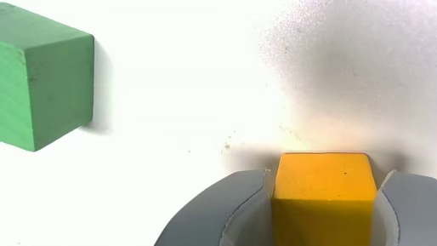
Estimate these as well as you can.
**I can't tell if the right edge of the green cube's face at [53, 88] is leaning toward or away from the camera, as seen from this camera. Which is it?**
Away from the camera.

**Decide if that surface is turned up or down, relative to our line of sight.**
Down.

